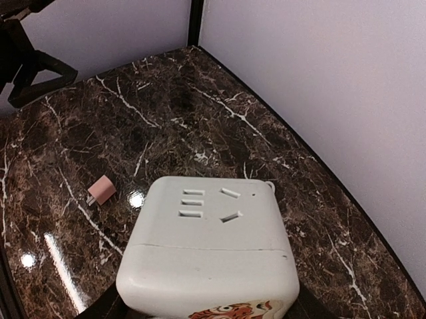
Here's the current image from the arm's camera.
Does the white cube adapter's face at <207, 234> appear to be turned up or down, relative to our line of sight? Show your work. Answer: Normal (right, down, forward): [0.03, -0.87, -0.49]
Result: Up.
